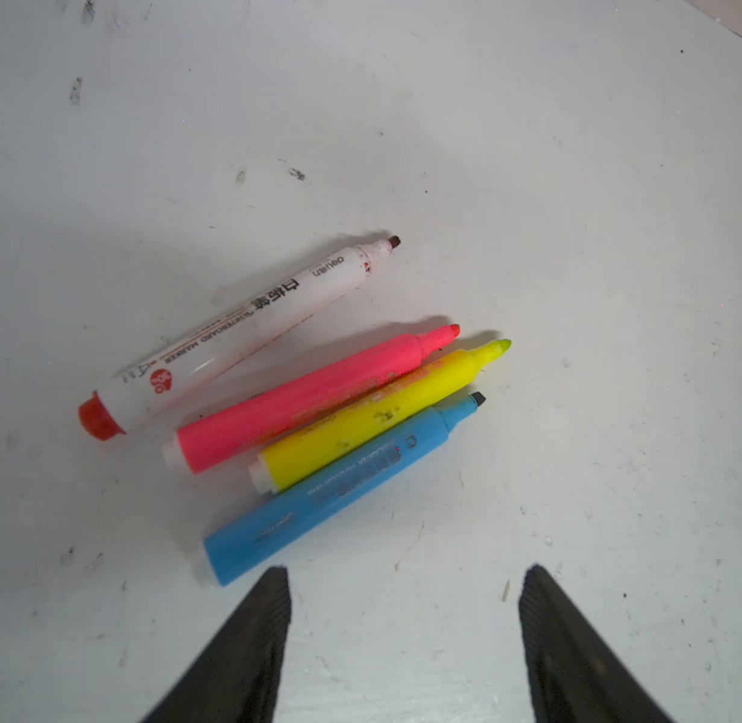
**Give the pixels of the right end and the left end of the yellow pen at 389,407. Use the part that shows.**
509,340 and 261,477

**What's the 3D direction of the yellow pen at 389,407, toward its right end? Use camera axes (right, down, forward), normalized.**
x=0.85, y=-0.39, z=0.36

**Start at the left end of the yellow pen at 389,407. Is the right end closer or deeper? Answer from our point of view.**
deeper

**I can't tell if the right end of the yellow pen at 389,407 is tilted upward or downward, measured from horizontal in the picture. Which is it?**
up

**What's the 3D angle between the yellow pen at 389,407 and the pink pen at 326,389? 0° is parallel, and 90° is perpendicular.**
1°

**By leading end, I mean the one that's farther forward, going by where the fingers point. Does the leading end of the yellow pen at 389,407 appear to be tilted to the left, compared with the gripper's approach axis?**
nope

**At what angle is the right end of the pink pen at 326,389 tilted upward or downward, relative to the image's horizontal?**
up by 25°

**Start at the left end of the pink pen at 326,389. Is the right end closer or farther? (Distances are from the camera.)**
farther

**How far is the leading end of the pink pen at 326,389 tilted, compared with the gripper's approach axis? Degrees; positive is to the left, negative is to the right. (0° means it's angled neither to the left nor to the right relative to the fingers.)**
-58

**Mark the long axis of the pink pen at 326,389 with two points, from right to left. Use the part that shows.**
459,327 and 173,461

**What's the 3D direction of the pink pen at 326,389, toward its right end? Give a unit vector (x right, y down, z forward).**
x=0.86, y=-0.37, z=0.34

